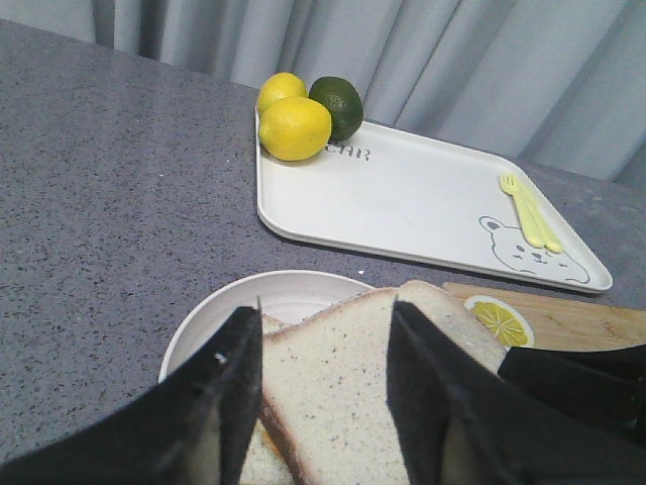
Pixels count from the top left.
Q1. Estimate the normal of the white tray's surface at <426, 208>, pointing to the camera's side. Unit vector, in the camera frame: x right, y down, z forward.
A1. x=0.30, y=-0.75, z=-0.59

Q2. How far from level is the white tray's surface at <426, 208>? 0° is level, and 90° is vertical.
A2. 0 degrees

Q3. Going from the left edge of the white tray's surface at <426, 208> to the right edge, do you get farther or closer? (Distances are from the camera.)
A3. Farther

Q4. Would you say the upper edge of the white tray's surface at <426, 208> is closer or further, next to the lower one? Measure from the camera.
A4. Further

